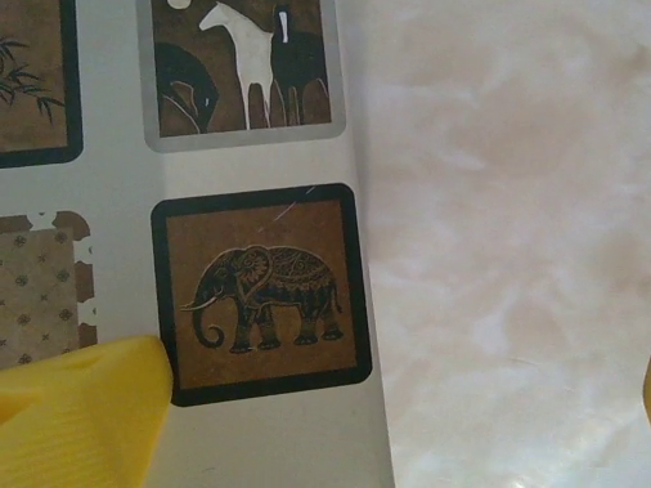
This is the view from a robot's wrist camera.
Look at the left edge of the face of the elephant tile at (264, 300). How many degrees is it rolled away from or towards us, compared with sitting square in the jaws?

8° towards us

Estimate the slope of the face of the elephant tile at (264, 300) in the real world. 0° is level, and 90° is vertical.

0°

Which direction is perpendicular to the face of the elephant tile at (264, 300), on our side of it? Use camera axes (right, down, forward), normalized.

[-0.02, 0.01, -1.00]

